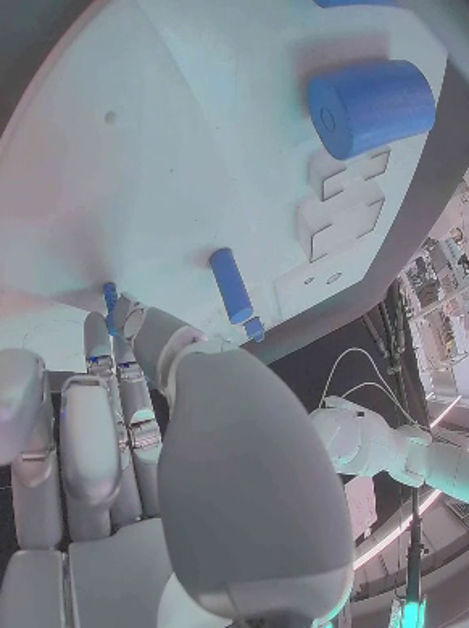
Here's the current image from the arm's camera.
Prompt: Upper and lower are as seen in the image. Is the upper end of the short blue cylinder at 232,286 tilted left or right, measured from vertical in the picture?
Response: Left

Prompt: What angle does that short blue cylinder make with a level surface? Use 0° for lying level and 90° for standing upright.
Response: 86°

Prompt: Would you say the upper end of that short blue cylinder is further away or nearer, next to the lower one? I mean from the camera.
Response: Further away

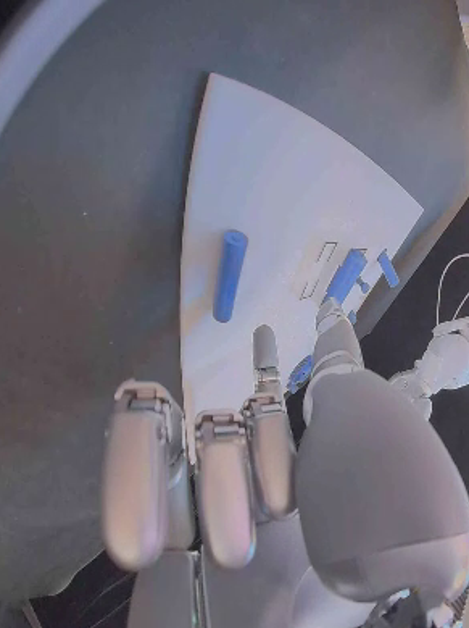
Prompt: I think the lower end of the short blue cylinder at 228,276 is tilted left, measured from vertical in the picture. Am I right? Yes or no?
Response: Yes

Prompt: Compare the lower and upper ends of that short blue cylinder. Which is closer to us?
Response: Upper

